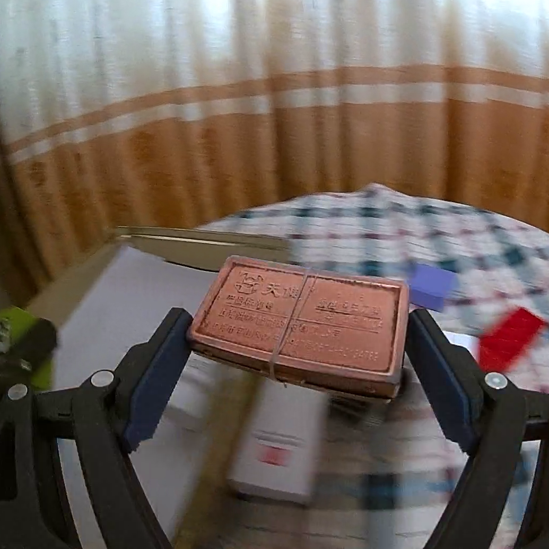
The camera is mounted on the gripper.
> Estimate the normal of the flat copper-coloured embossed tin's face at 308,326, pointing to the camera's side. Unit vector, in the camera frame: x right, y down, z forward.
x=-0.15, y=-0.65, z=-0.75
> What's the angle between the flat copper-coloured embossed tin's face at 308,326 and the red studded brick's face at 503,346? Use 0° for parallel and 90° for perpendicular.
9 degrees
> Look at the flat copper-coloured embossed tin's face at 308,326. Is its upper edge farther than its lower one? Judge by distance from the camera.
yes
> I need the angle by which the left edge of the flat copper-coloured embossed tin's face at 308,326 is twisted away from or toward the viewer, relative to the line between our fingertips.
6 degrees away
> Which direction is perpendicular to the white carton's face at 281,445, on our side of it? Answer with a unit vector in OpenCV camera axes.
x=-0.13, y=-0.79, z=-0.60
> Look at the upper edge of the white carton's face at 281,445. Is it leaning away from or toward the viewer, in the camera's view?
away
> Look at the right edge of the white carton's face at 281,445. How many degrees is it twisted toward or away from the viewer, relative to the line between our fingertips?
5 degrees toward
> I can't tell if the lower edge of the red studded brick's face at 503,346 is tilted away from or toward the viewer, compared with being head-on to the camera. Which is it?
toward
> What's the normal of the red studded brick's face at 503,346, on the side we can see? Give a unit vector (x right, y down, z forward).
x=-0.10, y=-0.76, z=-0.64
